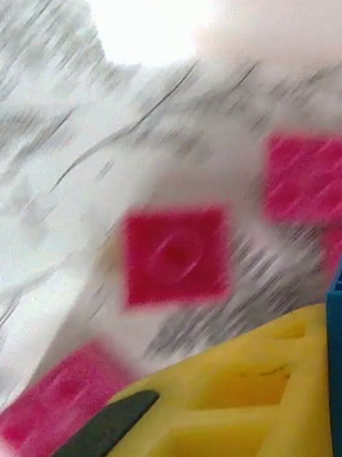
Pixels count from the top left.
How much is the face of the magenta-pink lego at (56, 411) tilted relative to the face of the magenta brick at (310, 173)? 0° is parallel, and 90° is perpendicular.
5°
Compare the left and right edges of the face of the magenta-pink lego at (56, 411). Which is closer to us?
Right
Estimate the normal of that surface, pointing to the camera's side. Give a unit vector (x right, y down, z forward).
x=-0.12, y=-0.10, z=-0.99
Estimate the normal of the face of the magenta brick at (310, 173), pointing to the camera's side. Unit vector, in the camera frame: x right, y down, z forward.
x=-0.17, y=-0.03, z=-0.98
